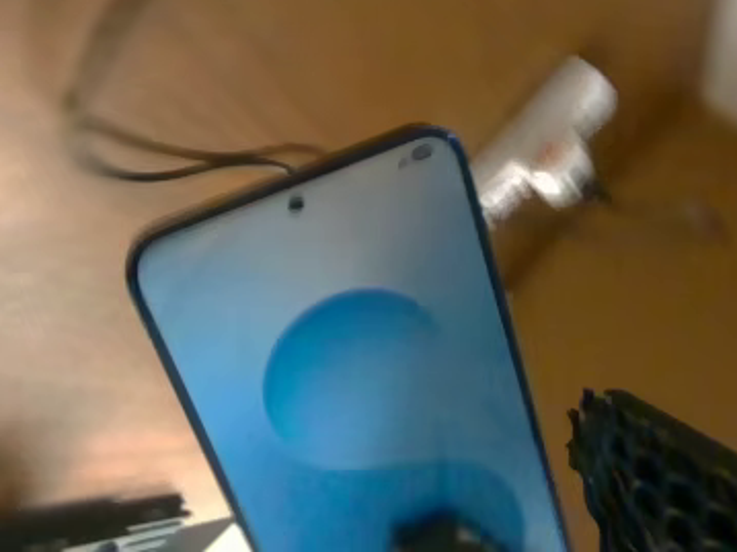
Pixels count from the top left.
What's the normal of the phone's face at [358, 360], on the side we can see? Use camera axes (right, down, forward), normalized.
[0.31, 0.35, -0.89]

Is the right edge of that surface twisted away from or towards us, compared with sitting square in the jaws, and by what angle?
away by 11 degrees

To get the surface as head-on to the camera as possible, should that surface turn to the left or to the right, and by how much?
turn it left by 19 degrees

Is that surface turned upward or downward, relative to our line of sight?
down

